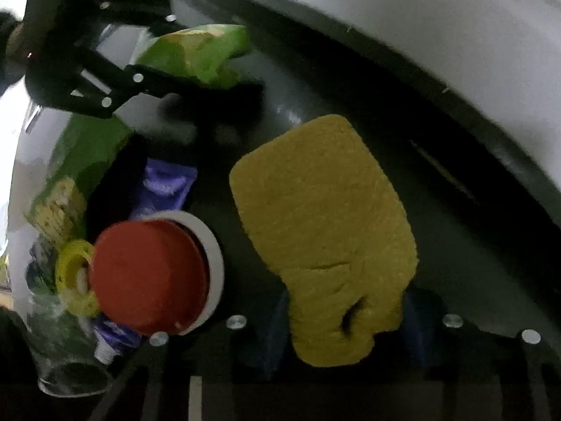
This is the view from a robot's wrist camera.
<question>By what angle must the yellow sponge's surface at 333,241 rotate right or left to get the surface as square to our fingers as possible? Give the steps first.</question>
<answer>Normal (right, down, forward): (-0.19, 0.02, -0.98)
Fingers: (0.23, -0.27, 0.93)
Result: turn it 3 degrees left</answer>
